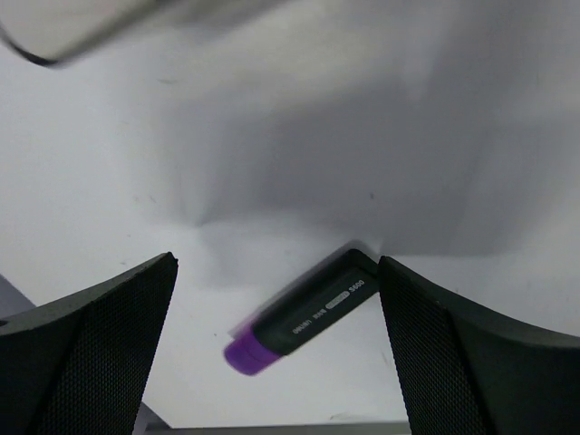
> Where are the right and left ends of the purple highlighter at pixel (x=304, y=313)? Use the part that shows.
(x=373, y=260) and (x=231, y=368)
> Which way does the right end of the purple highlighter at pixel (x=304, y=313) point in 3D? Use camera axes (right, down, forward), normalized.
[0.61, -0.62, -0.49]
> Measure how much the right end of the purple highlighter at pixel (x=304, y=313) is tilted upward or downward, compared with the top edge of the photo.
37 degrees upward
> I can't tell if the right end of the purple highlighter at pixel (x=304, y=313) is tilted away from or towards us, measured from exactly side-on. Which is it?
towards us
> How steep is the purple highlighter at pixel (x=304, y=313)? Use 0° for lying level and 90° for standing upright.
4 degrees
